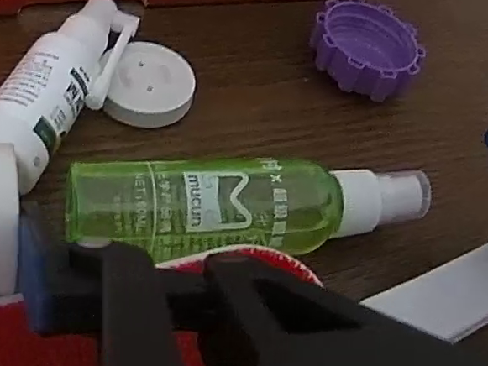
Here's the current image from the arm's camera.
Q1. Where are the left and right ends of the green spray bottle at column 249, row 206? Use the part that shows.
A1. column 65, row 203 and column 430, row 200

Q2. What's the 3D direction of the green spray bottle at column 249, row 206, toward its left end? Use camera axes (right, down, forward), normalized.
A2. x=-0.91, y=-0.02, z=-0.42

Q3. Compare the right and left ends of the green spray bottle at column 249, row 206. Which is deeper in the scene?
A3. Right.

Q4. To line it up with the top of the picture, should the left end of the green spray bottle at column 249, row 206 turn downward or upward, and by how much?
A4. 0 degrees.

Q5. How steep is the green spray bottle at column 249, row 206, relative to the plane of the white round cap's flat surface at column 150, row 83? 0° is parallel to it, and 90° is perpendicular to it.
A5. 3 degrees.

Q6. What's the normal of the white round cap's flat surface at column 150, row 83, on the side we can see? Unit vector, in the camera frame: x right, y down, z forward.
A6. x=0.30, y=-0.58, z=-0.76

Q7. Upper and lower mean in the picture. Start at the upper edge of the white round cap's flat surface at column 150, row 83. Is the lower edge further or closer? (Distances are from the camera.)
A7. Closer.

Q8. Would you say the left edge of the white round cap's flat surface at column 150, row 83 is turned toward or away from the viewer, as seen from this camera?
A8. Toward.

